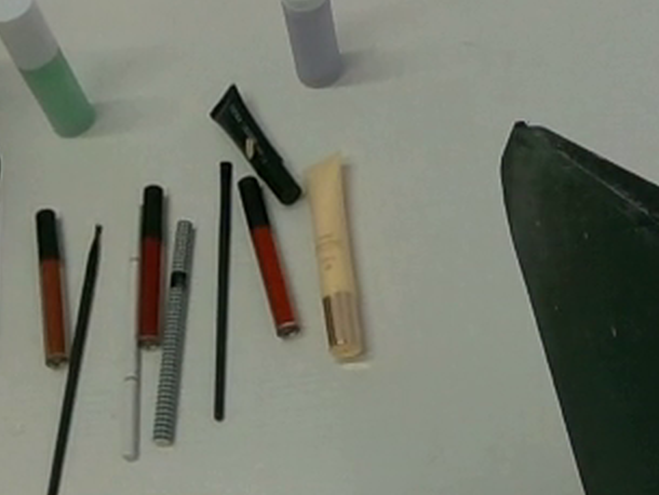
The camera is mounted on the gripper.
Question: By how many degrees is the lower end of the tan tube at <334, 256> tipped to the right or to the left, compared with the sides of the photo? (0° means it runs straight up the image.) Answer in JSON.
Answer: {"direction": "right", "degrees": 7}

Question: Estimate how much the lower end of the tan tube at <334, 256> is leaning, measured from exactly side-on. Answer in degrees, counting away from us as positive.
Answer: -32

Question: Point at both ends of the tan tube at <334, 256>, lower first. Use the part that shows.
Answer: <347, 360> and <322, 157>

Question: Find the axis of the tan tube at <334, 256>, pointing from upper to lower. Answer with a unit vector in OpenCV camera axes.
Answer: x=0.10, y=0.84, z=-0.53

